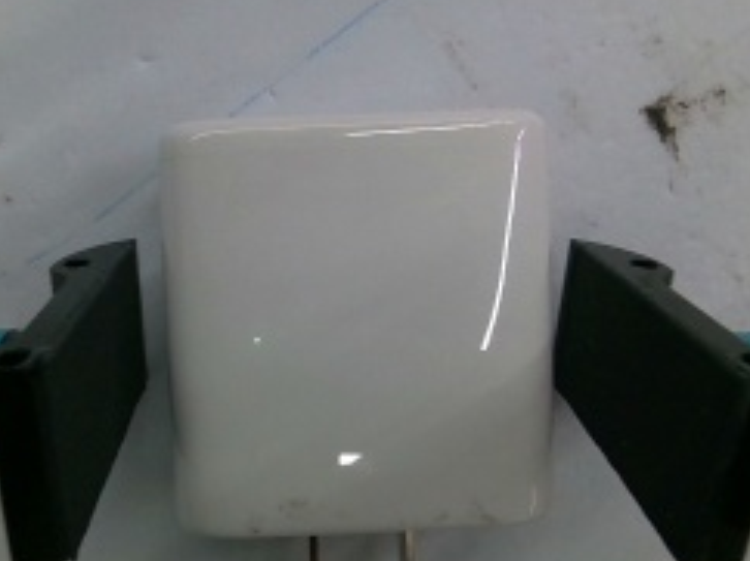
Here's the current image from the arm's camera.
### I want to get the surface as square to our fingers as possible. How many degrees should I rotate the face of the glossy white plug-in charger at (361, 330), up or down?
Turn it down by 17°

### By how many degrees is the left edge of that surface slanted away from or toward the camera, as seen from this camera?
Toward by 5°

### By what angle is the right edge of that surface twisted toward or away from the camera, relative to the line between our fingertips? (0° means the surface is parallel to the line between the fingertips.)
Toward by 1°

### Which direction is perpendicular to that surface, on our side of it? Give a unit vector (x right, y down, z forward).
[0.11, 0.01, -0.99]

